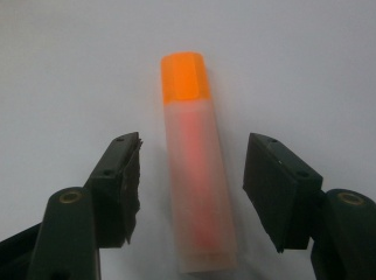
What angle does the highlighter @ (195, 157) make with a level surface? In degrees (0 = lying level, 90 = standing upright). 2°.
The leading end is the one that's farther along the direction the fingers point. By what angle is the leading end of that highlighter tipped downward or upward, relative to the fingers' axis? Upward by 47°.
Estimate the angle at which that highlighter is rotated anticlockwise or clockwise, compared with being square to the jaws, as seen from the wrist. Anticlockwise by 6°.
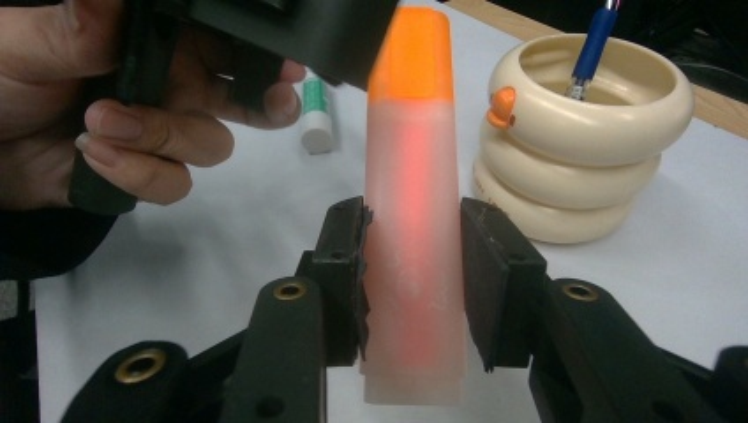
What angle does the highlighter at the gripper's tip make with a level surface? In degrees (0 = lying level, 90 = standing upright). 31°.
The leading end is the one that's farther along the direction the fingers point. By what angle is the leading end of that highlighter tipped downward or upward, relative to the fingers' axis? Upward by 61°.
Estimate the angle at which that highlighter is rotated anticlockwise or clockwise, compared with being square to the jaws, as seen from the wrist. 0°.
